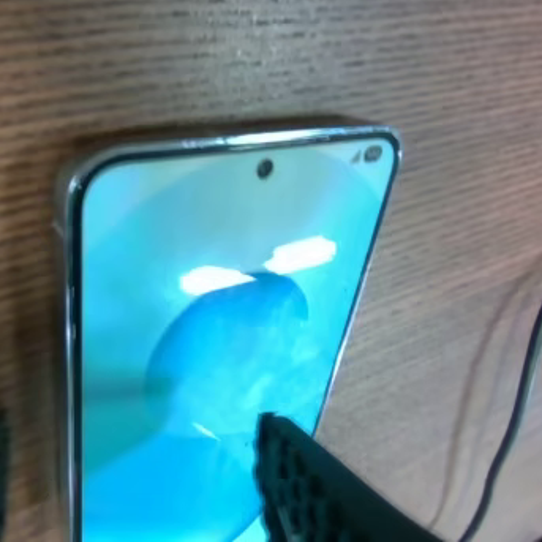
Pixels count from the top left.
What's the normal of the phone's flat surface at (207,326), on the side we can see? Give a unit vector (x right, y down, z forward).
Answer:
(0.60, 0.46, -0.65)
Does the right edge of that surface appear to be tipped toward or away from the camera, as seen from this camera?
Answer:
away
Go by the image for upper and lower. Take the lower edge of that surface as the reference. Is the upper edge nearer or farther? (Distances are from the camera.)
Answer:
nearer
